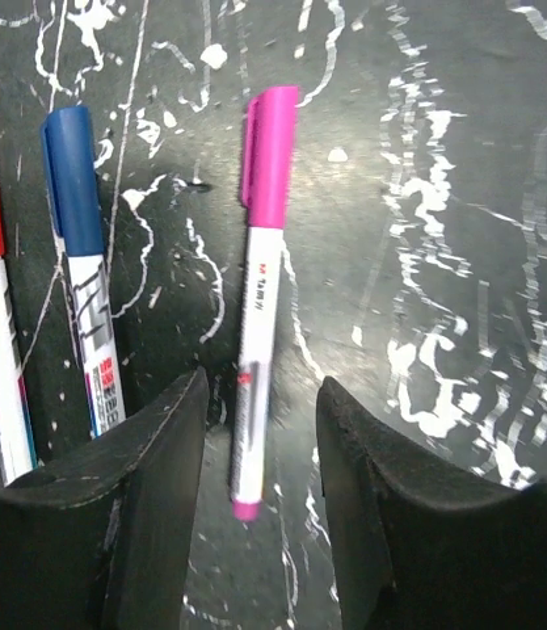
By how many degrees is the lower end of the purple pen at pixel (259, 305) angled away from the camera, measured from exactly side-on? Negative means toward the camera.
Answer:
11
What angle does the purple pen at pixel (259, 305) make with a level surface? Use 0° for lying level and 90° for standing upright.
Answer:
0 deg
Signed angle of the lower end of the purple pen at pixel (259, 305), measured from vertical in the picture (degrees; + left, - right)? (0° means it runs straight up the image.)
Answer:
4
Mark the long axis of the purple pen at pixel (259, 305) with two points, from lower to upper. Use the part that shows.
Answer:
(246, 520) and (272, 85)
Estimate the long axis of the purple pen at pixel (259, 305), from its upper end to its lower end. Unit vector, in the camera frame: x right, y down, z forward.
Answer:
x=-0.07, y=0.98, z=0.18
